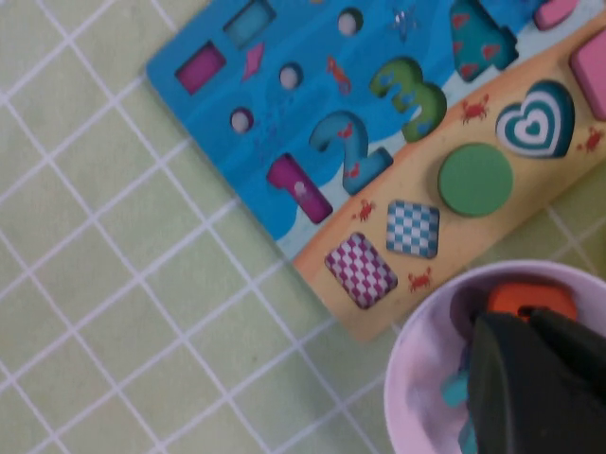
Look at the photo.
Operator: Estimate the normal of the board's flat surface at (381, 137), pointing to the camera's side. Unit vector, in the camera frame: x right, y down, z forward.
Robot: (-0.17, 0.04, -0.99)
